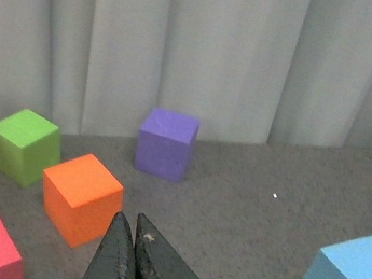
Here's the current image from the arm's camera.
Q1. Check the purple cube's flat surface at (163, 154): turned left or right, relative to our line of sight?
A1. left

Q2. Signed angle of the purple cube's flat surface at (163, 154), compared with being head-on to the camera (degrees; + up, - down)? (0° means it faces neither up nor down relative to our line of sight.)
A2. -34

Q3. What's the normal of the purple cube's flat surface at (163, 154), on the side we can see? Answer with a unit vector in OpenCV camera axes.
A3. [-0.27, 0.51, -0.82]

